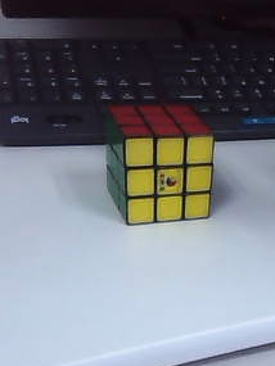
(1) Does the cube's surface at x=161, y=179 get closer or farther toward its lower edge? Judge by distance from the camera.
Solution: farther
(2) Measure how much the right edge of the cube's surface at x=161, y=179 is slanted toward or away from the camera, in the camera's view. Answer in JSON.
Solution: {"direction": "away", "degrees": 14}
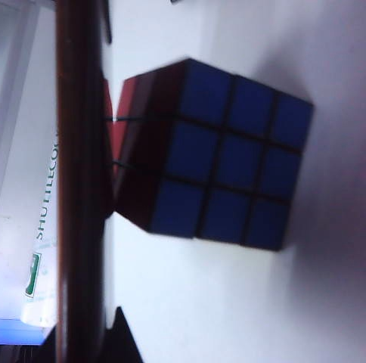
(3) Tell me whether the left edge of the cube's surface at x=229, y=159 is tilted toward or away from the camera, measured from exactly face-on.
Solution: toward
